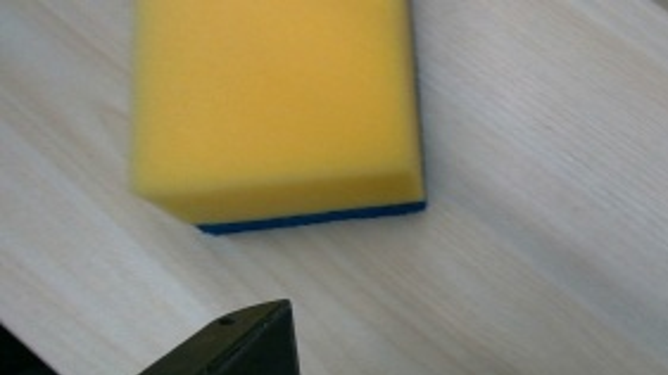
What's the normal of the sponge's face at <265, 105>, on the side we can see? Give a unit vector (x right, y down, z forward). [-0.26, -0.35, -0.90]
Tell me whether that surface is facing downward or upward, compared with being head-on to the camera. Upward
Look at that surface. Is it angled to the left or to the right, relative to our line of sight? To the left
